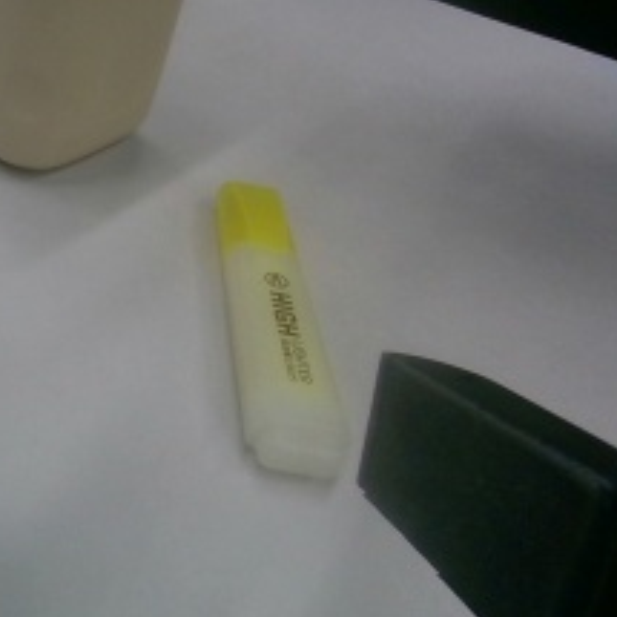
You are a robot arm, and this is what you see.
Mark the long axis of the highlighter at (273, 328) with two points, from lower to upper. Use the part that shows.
(305, 480) and (240, 180)

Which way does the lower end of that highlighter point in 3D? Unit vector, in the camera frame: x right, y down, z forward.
(0.18, 0.68, -0.71)

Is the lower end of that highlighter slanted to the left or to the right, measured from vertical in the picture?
right

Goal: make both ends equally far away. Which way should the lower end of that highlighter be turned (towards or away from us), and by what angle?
turn it 47 degrees away from us

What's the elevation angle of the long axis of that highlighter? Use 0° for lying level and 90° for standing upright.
0 degrees

